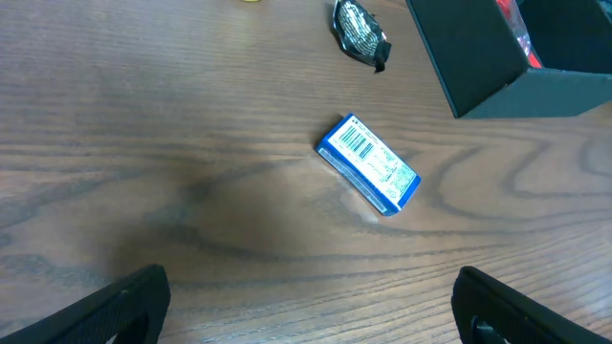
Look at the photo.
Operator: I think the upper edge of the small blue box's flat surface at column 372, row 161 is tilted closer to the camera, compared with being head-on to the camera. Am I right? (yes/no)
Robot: No.
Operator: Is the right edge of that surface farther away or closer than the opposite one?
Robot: Farther away.
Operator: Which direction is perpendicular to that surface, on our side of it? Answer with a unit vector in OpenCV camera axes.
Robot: (0.29, -0.34, -0.89)
